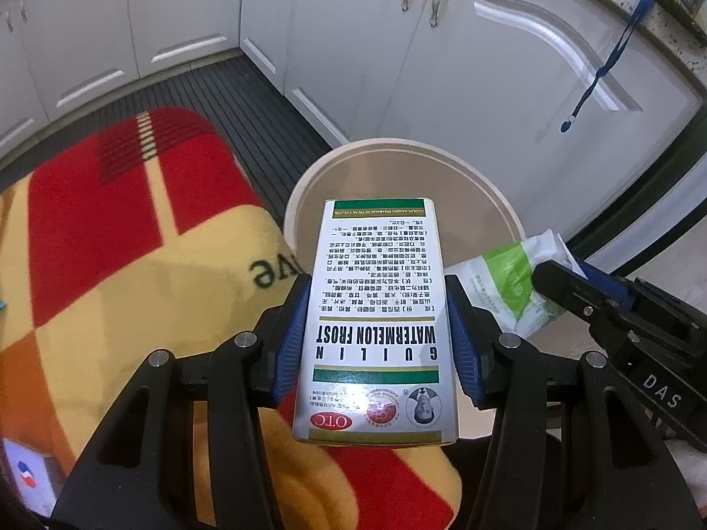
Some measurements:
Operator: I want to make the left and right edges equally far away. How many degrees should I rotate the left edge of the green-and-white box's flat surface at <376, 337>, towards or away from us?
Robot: 0°
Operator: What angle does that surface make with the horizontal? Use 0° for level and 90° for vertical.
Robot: 17°
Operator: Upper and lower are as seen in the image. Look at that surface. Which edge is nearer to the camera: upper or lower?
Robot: lower
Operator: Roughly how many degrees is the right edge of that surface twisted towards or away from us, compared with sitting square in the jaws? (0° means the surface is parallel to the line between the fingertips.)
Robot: towards by 1°
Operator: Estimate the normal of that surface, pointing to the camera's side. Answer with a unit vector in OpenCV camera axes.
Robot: [-0.07, -0.52, -0.85]
